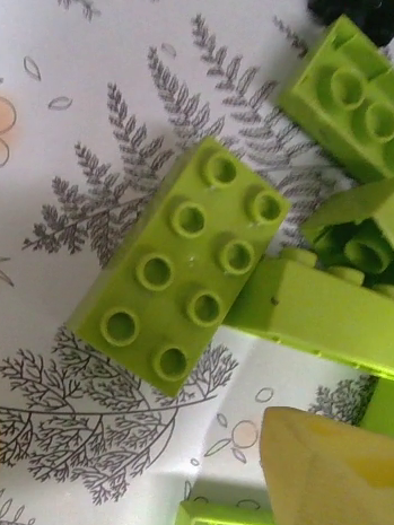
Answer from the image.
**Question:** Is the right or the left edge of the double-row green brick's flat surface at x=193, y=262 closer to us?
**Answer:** the left edge

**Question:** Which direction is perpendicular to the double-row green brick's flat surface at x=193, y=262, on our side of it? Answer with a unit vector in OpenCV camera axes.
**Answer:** x=0.41, y=-0.04, z=-0.91

